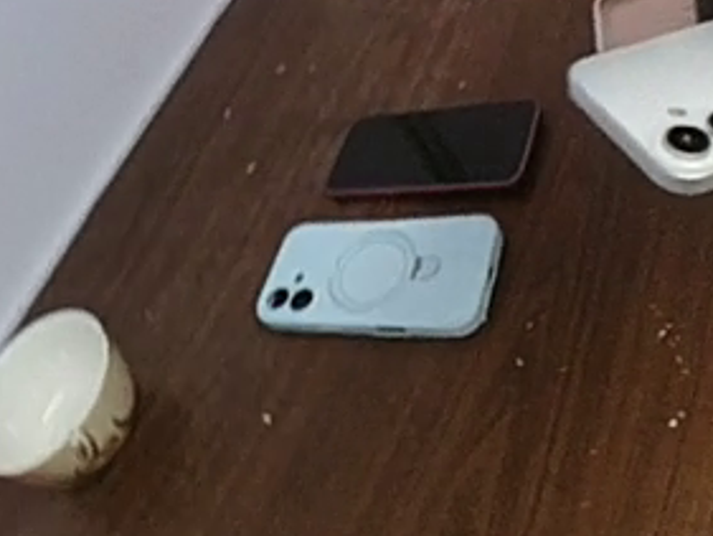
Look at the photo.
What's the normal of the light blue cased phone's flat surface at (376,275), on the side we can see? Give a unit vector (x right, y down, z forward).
x=-0.45, y=-0.55, z=-0.70
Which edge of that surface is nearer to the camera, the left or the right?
The right edge
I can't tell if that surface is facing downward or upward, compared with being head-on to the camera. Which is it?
Up
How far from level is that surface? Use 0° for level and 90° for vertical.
1°
